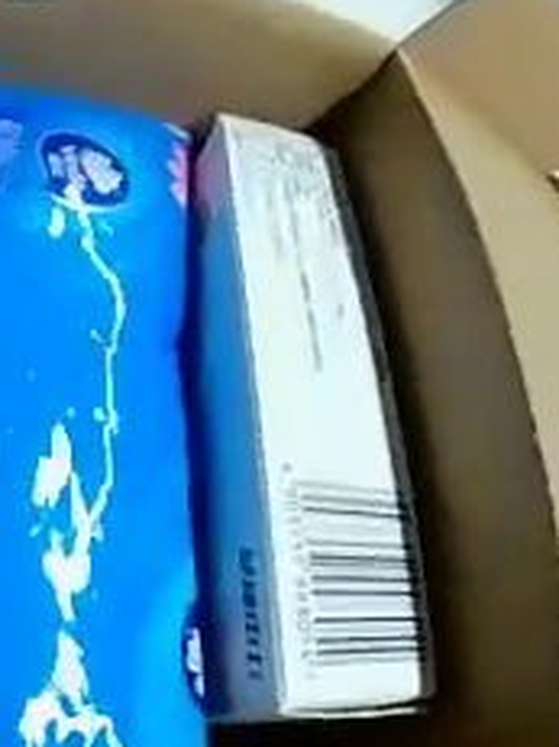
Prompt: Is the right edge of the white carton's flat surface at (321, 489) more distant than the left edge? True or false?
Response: true

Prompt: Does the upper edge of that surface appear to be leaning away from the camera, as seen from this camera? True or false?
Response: true

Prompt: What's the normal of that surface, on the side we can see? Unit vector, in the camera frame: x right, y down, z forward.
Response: (0.42, -0.49, -0.77)

